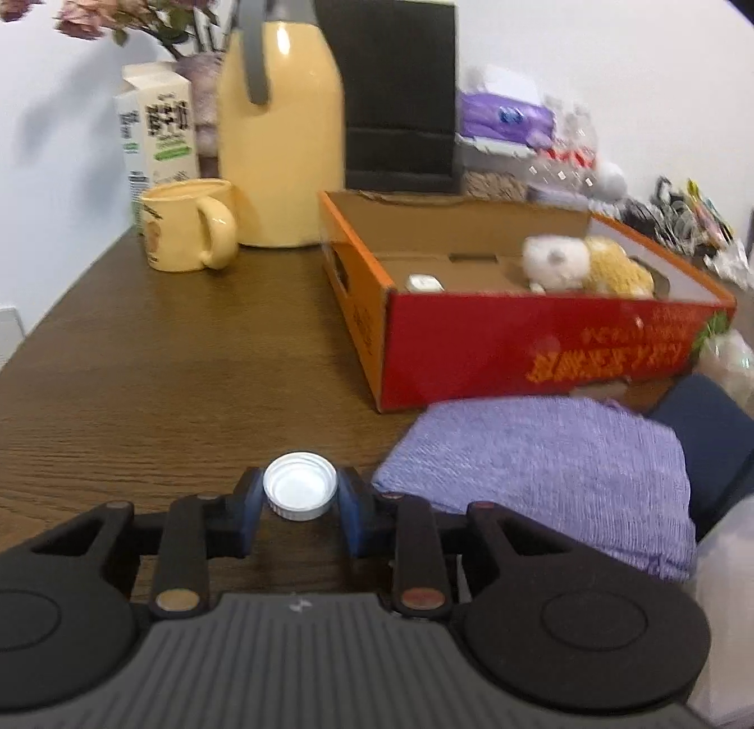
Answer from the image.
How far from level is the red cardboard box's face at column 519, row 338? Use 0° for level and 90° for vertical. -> 87°
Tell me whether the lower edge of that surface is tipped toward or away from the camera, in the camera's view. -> away
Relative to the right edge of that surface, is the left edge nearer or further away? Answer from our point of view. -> nearer
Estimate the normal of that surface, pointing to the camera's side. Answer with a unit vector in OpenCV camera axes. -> [0.22, 0.61, -0.76]
